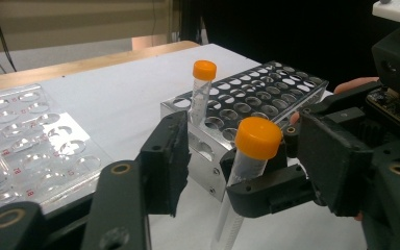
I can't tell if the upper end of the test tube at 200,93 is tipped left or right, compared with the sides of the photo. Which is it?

Right.

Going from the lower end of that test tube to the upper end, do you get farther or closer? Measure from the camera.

Closer.

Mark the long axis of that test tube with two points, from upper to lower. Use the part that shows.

206,60 and 195,125

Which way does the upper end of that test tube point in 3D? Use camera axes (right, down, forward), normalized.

[0.15, -0.77, -0.62]

